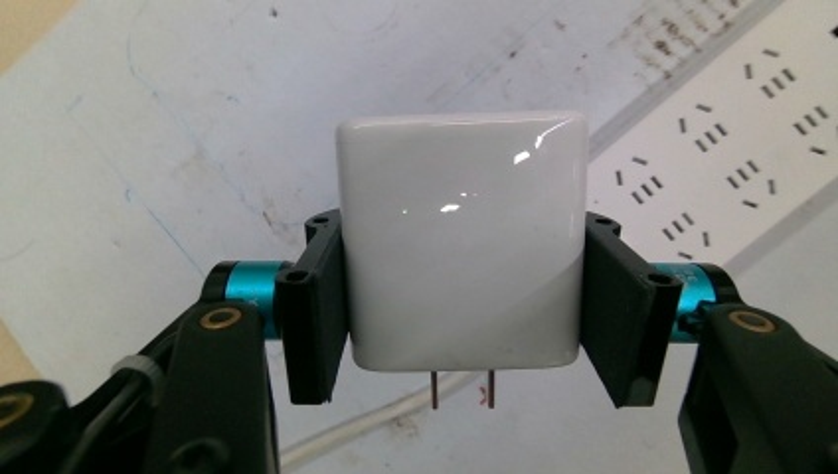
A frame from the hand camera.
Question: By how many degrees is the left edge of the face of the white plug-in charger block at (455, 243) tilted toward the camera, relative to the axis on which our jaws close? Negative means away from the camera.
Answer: -2

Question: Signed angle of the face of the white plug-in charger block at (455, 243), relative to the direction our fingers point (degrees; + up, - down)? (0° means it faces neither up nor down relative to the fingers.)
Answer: 5

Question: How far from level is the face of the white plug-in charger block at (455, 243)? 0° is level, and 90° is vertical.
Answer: 12°

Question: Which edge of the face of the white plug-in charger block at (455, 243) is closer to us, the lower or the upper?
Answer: the upper edge

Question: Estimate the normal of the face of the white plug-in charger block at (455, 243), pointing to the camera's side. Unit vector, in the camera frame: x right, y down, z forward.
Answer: x=-0.03, y=0.21, z=-0.98

